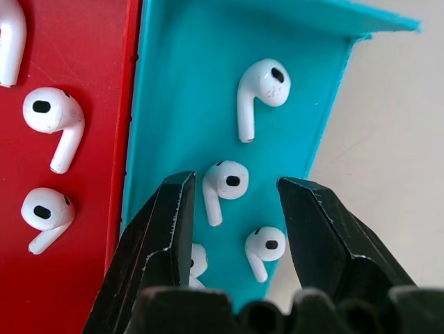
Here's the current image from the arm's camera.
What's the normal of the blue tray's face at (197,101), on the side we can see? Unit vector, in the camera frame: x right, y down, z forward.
x=0.18, y=0.37, z=-0.91
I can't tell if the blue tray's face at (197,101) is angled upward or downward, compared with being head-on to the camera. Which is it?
down
